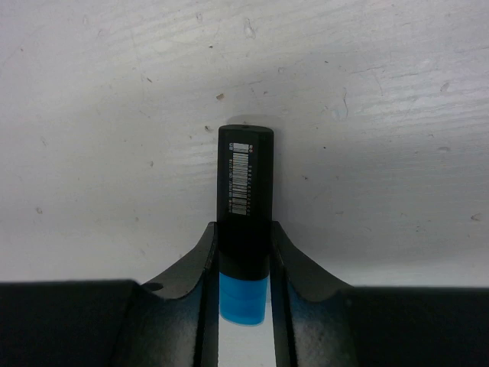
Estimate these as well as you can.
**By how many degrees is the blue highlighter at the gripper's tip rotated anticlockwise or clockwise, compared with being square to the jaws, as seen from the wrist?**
clockwise by 2 degrees

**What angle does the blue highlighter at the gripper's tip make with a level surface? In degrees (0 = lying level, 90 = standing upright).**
4 degrees

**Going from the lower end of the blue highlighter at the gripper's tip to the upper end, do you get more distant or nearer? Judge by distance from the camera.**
nearer

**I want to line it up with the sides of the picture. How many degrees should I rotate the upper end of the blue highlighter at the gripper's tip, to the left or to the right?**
turn it left by 1 degree

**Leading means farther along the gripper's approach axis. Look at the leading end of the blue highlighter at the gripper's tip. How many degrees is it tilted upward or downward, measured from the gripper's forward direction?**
up by 60 degrees

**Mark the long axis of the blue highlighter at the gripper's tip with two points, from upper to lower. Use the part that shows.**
<246, 125> and <242, 325>

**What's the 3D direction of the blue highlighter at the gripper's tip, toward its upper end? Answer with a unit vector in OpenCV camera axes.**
(0.02, -0.94, -0.33)

